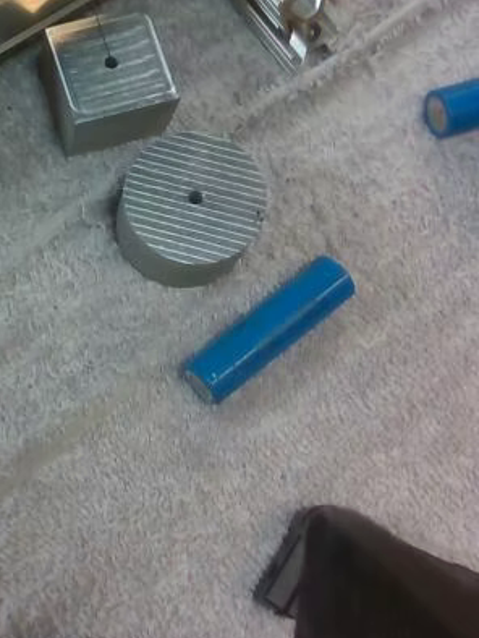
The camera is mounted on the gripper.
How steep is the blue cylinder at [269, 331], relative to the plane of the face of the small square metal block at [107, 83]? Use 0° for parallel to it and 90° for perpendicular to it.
0 degrees.

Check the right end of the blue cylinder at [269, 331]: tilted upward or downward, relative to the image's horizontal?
Up.

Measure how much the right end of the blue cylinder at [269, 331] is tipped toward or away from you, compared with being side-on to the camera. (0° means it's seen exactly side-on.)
20 degrees away.

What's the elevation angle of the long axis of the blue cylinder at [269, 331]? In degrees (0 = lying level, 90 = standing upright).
1 degree.

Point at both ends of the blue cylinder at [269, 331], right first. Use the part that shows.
[346, 270] and [194, 390]

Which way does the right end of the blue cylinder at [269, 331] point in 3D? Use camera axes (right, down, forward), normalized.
[0.73, -0.60, 0.32]

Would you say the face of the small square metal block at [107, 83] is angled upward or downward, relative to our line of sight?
Up.

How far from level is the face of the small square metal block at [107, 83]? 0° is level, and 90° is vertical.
1 degree.

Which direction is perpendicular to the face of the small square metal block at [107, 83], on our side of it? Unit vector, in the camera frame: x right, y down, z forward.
[0.21, -0.24, -0.95]

